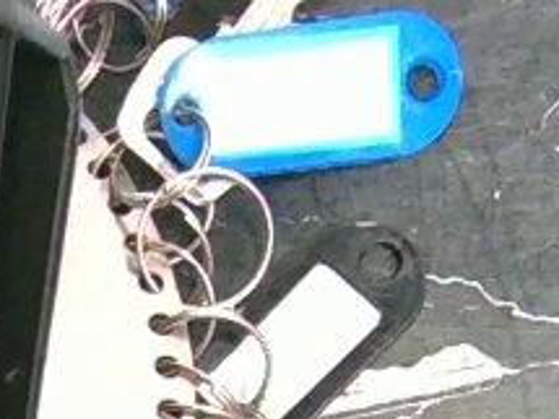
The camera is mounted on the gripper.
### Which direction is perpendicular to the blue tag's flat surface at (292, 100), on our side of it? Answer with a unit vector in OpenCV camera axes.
x=0.01, y=-0.23, z=-0.97

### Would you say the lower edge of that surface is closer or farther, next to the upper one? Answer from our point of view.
closer

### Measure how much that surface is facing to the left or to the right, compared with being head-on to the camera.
1 degree right

